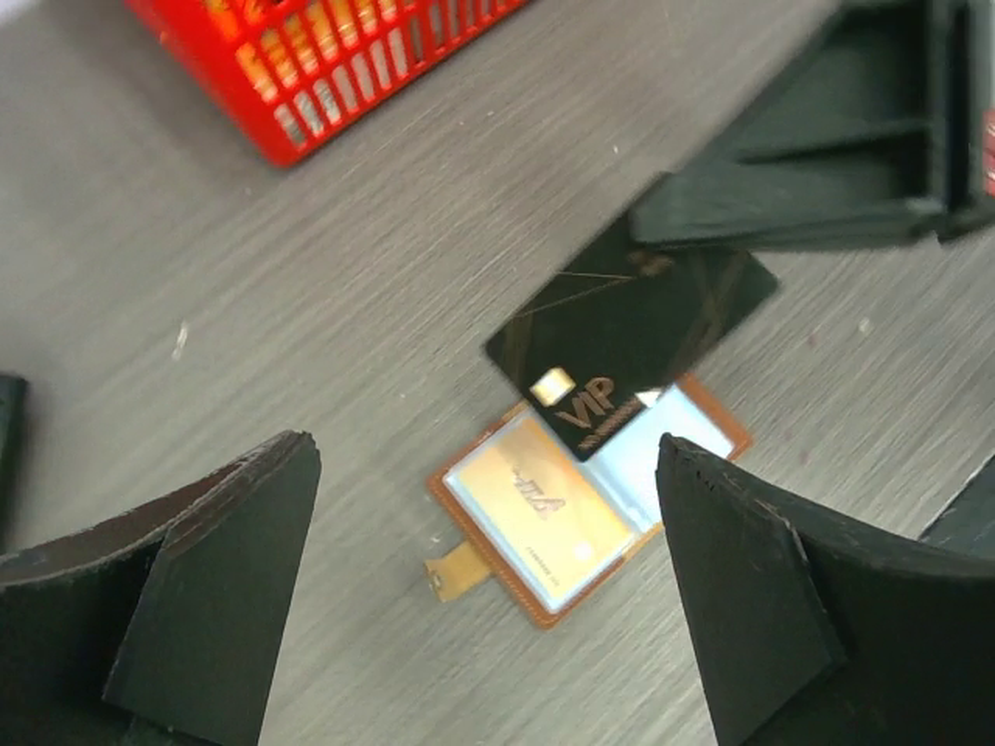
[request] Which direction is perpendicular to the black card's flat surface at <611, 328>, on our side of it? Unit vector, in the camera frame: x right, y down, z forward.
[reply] (-0.40, 0.06, -0.91)
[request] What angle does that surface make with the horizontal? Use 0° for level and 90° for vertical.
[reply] 30 degrees
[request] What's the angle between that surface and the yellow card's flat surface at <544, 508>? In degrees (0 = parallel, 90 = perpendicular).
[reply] 30 degrees
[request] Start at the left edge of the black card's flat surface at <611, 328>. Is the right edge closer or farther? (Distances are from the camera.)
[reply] closer
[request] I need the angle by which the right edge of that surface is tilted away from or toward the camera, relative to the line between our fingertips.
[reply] 24 degrees toward
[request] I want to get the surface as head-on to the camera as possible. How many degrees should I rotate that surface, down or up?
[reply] 0 degrees
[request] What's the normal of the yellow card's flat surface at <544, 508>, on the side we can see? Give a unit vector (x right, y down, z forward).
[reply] (-0.06, -0.33, -0.94)
